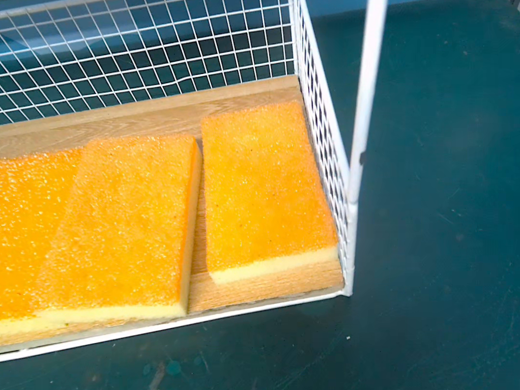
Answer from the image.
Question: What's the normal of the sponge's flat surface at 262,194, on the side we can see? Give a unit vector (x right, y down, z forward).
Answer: x=-0.15, y=-0.65, z=-0.75

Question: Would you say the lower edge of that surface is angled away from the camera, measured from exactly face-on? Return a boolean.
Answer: false

